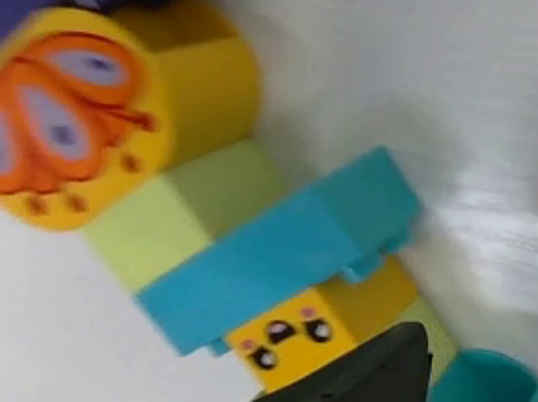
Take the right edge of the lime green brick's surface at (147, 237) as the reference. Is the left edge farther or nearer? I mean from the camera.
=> farther
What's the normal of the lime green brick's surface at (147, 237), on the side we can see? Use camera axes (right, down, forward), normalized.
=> [-0.56, 0.34, -0.75]
